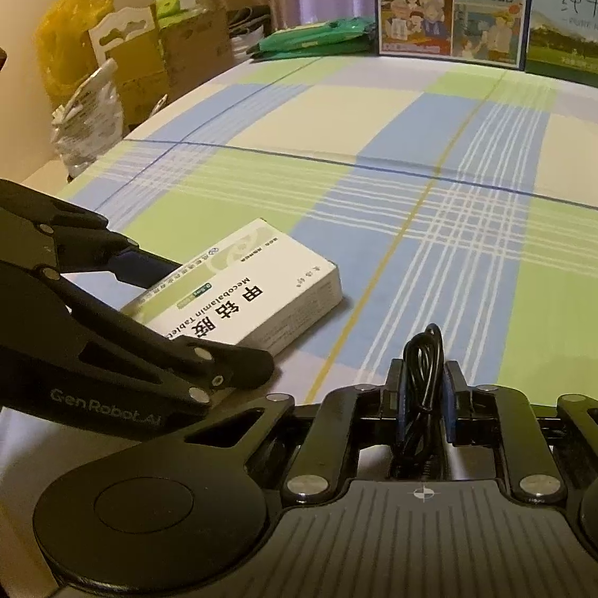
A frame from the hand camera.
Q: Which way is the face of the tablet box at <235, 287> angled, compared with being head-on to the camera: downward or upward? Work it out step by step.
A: Normal (right, down, forward): x=-0.18, y=-0.67, z=-0.72
Result: up
